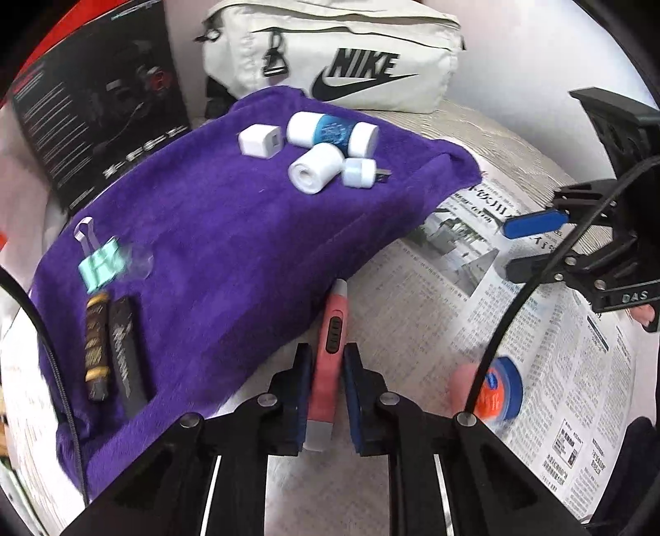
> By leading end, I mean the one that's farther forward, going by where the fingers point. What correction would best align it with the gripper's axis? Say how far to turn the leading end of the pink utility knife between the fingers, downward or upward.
Turn it downward by 46 degrees
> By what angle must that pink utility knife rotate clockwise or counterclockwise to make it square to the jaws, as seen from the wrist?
Turn it counterclockwise by 10 degrees
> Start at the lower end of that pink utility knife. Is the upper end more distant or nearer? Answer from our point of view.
More distant
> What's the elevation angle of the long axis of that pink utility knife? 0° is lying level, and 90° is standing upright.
0 degrees
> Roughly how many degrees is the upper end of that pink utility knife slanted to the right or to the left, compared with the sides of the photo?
To the right by 8 degrees
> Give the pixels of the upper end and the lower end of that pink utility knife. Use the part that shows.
(339, 279) and (316, 451)
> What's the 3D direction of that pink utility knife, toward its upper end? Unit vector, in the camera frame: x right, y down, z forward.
x=0.12, y=-0.83, z=0.54
